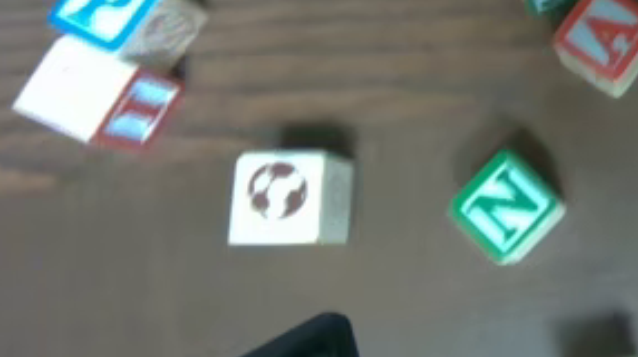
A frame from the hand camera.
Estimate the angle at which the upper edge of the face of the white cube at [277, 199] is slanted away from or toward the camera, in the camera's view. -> Away from the camera by 4 degrees
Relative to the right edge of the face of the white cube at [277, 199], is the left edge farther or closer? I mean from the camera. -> Farther
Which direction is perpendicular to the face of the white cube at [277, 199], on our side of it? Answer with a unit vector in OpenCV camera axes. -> x=-0.39, y=-0.09, z=-0.92
